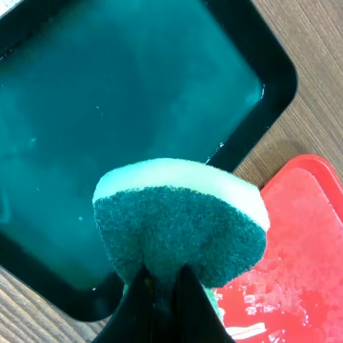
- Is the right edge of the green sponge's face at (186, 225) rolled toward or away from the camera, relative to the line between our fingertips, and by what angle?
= 1° toward
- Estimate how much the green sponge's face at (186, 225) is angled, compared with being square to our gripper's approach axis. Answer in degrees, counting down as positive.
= 9
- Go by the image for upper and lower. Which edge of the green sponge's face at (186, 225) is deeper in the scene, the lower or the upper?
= Lower
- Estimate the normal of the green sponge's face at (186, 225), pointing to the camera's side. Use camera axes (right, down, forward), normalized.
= x=-0.02, y=0.57, z=-0.82
